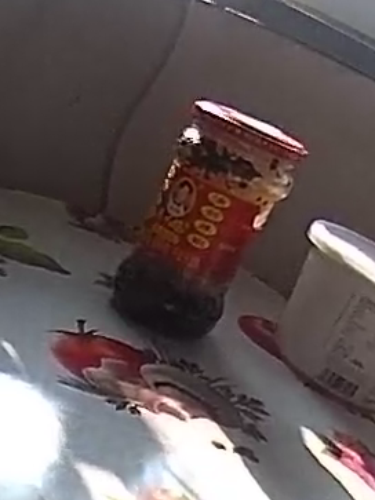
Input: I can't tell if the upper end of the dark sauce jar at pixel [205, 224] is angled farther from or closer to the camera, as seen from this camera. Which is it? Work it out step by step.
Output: Ends: upper [255, 118]; lower [154, 331]
Axis, lower to upper (right, down, forward): [0.40, -0.88, -0.26]
Result: closer to the camera
